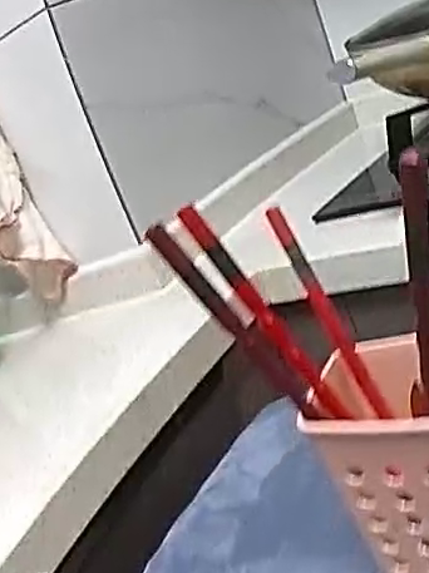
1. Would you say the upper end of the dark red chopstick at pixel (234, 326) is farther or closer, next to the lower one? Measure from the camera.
closer
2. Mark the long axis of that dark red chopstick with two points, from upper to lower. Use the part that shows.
(150, 229) and (321, 422)
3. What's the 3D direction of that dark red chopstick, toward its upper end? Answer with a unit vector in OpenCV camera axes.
x=-0.65, y=-0.73, z=-0.18
